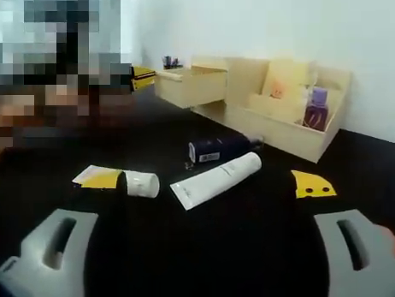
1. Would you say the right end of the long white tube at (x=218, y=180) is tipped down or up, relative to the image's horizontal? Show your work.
Ends: right (x=259, y=157); left (x=176, y=199)
Result: up
